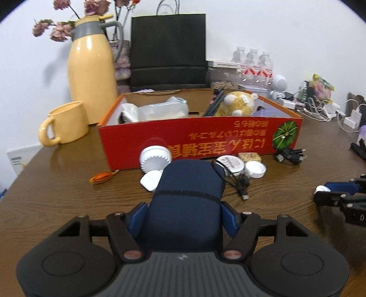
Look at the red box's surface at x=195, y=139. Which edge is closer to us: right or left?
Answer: The left edge.
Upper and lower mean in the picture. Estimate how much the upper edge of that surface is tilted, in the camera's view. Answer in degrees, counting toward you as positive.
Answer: 30
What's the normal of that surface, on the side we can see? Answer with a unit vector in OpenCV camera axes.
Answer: (0.18, 0.52, -0.83)
